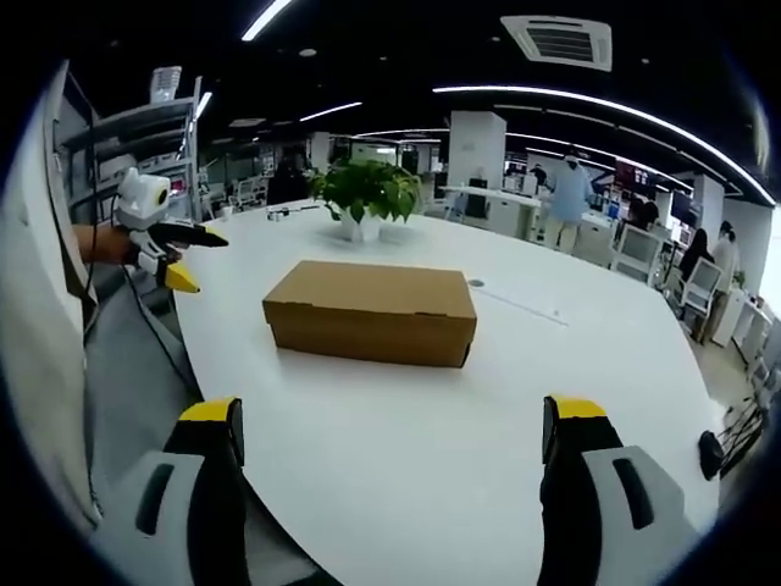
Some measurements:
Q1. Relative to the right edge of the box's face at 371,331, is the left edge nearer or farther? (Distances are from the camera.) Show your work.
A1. Normal (right, down, forward): [-0.11, 0.51, -0.85]
Result: Farther

